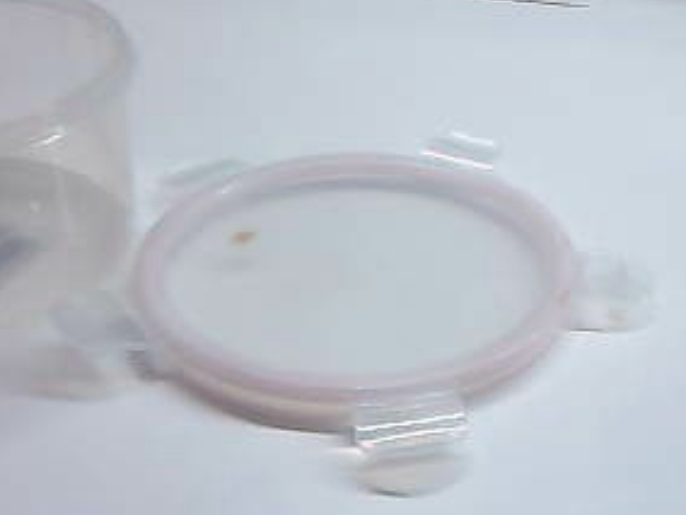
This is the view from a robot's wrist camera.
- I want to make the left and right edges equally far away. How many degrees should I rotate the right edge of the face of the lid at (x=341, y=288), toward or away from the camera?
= turn it 2 degrees away from the camera
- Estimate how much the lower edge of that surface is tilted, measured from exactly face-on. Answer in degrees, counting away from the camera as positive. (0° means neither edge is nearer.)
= -56
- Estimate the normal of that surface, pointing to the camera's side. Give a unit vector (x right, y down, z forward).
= (-0.02, -0.85, -0.53)
